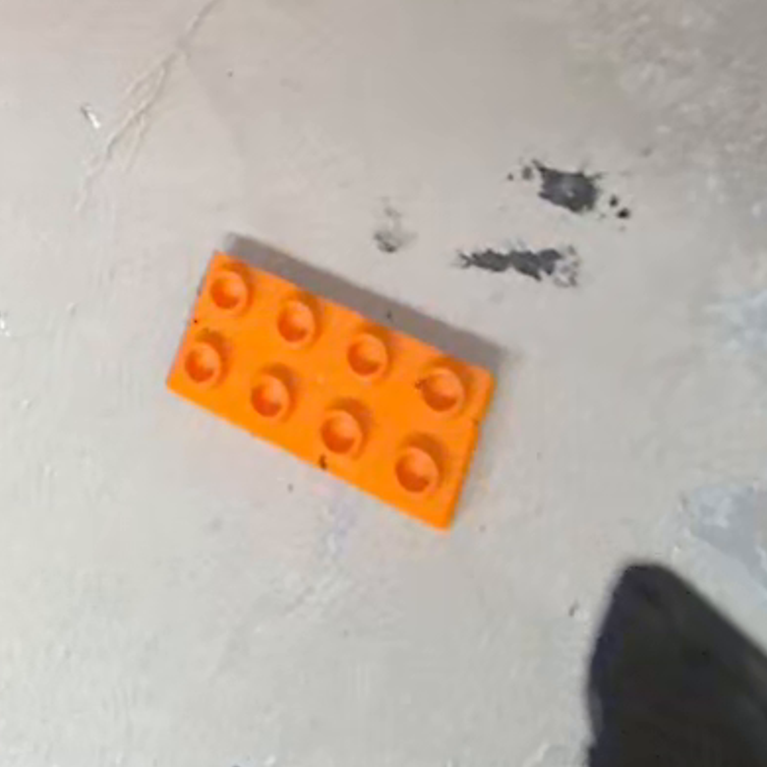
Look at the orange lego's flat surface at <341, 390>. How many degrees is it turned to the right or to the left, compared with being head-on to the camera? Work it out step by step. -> Normal (right, down, forward): (-0.15, -0.08, -0.99)
Result: 11 deg left.
